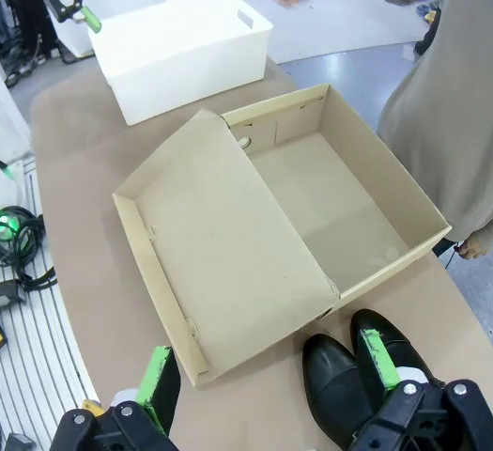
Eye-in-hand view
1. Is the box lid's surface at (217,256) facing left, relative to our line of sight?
yes
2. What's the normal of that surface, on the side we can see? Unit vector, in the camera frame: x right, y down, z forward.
x=-0.51, y=-0.16, z=-0.85
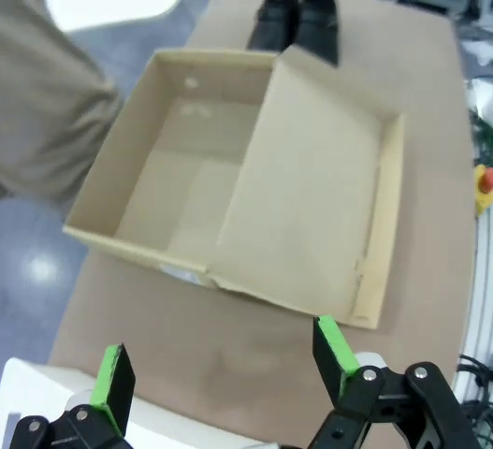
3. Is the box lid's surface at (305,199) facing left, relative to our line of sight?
no
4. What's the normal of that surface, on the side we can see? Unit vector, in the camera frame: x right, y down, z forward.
x=0.43, y=-0.16, z=-0.89
